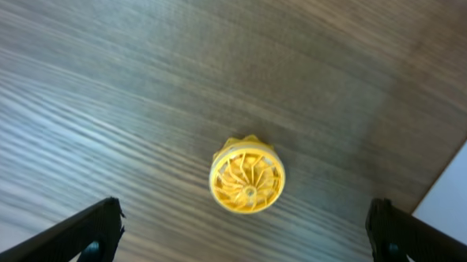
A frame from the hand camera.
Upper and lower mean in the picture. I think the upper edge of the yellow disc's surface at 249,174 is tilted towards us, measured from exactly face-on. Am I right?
yes
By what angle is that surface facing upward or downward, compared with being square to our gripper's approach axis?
up by 9 degrees
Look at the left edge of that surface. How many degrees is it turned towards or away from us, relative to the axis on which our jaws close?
towards by 5 degrees
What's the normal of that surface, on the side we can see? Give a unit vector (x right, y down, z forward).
[0.03, 0.33, -0.94]
